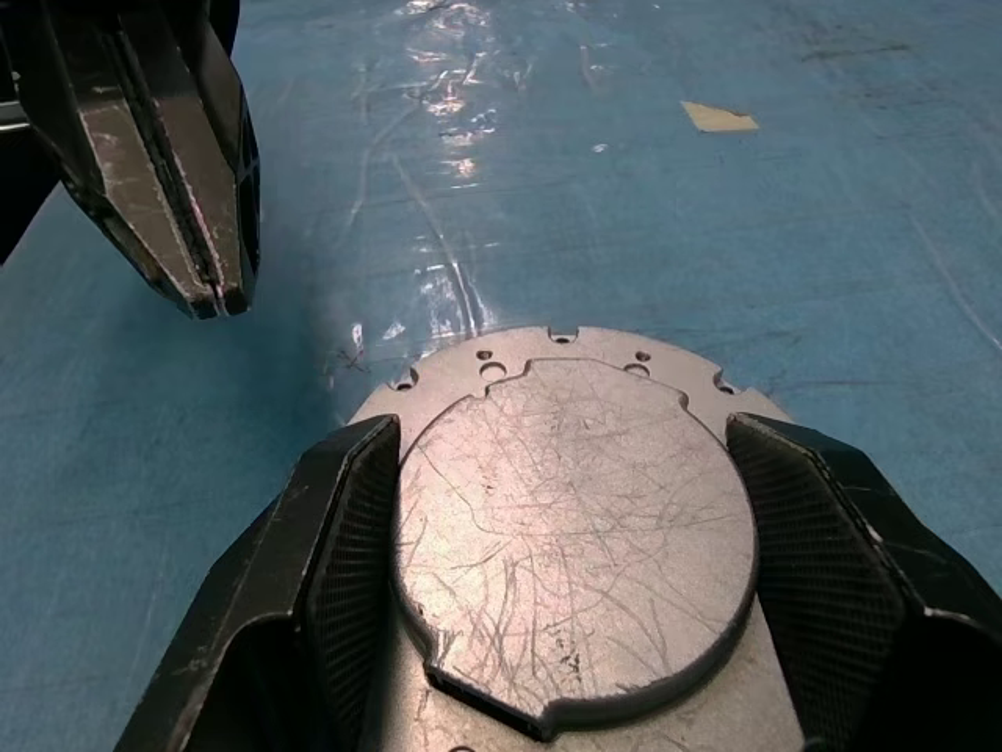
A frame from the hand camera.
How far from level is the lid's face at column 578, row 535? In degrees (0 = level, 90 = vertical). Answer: 5°
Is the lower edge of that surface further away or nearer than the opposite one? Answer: Nearer
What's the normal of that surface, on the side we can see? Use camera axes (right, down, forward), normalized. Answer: [-0.02, -0.71, -0.70]
